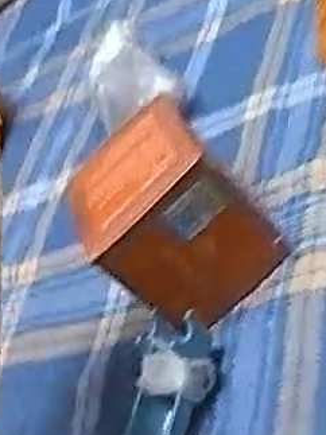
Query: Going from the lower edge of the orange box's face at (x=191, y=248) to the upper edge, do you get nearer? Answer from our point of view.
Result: yes
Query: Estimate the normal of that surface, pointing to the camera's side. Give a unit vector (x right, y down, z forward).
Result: x=0.22, y=0.45, z=-0.86
